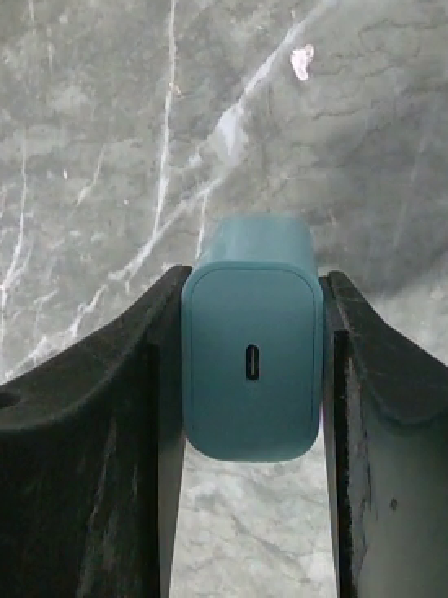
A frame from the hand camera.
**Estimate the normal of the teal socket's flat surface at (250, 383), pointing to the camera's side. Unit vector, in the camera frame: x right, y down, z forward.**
(-0.09, 0.33, -0.94)

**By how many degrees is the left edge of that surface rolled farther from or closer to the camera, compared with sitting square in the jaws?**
0°

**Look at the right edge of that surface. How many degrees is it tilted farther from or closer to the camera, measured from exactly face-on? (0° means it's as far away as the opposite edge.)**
3° closer

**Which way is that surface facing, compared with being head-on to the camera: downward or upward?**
down

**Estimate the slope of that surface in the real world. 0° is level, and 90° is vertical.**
35°

